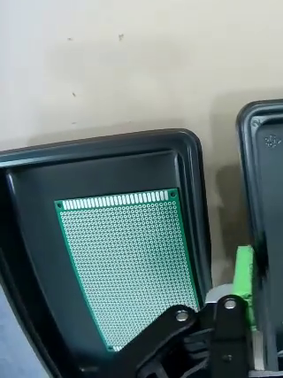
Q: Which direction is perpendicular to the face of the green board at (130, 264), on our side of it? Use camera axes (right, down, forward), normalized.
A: [-0.19, 0.27, -0.94]
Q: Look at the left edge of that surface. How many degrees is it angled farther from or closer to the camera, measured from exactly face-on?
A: 14° farther
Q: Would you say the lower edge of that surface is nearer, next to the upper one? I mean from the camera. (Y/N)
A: N
